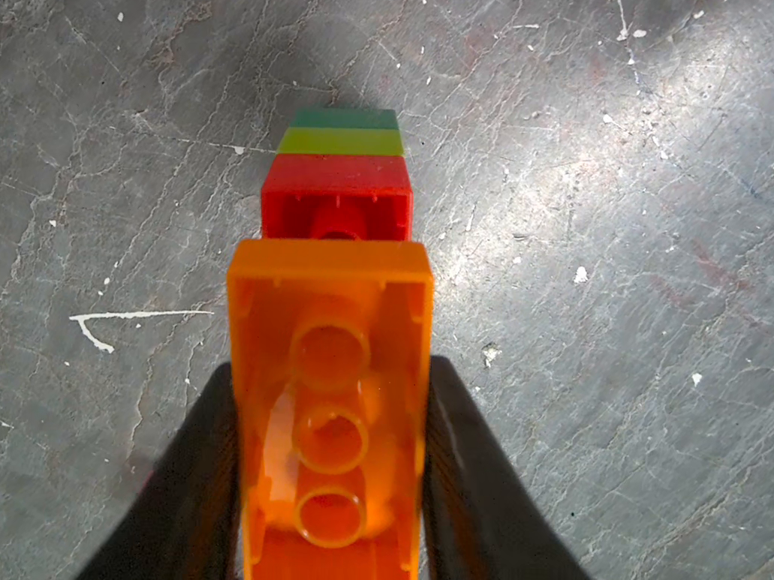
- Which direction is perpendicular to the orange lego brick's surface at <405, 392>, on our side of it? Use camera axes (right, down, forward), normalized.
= x=0.05, y=0.43, z=-0.90
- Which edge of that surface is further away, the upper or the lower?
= The lower edge
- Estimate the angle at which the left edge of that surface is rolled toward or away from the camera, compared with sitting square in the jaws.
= 3 deg away from the camera
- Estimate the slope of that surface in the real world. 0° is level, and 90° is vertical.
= 8 deg
